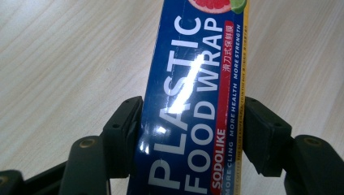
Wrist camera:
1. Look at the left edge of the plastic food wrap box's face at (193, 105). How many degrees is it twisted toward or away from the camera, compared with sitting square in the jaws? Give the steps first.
Normal (right, down, forward): x=-0.03, y=-0.24, z=-0.97
Line between the fingertips: x=1.00, y=0.00, z=0.00
Result: away by 2 deg
